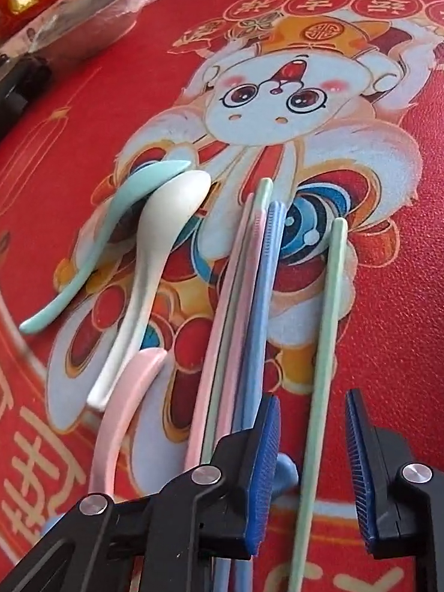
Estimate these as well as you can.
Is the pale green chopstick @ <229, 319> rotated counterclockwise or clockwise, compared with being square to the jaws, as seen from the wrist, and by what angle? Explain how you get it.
Ends: upper <262, 176>; lower <204, 464>
Axis, lower to upper (right, down, forward): [0.20, -0.91, 0.35]
Fingers: [0.23, -0.20, 0.95]
Result: CW by 8 degrees
